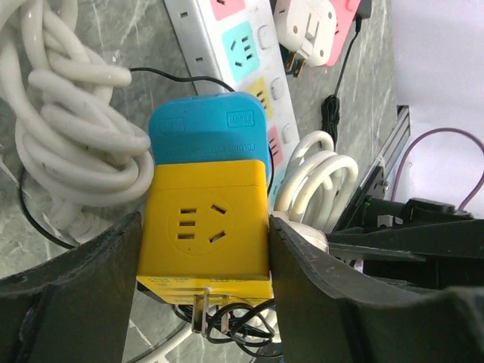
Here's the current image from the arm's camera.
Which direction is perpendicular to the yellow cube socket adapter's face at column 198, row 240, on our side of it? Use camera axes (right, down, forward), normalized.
[0.01, -0.46, -0.89]
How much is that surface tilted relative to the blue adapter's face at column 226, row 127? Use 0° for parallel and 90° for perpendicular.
33°
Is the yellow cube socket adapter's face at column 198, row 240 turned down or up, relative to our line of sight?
up
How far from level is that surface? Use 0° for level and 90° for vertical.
60°
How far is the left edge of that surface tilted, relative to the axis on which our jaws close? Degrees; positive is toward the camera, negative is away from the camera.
-3
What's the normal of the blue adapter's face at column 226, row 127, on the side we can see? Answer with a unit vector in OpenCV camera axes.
[-0.03, 0.09, -1.00]
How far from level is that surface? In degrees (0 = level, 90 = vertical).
53°
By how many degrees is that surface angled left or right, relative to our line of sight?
5° left
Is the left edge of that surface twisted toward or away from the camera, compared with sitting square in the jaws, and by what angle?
6° away
